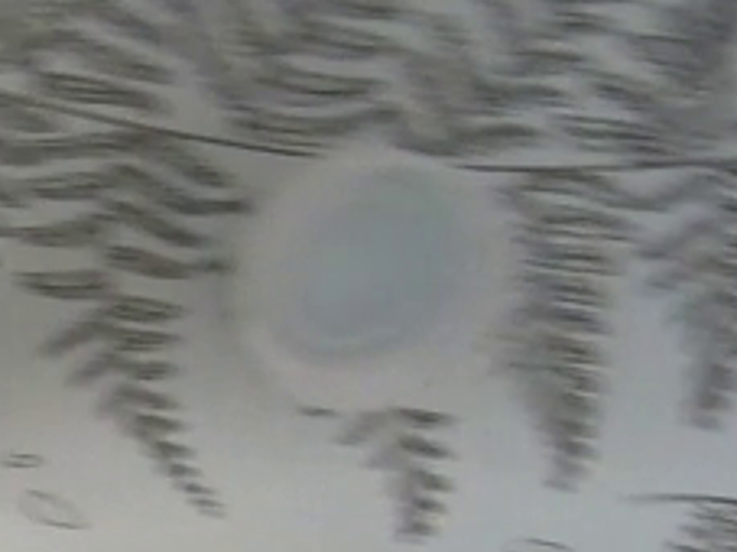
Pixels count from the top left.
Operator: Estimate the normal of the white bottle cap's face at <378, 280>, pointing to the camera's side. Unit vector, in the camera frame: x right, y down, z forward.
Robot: (0.27, 0.27, -0.92)
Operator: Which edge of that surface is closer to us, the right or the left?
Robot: The left edge
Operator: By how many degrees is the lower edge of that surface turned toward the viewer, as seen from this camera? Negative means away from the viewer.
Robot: -17
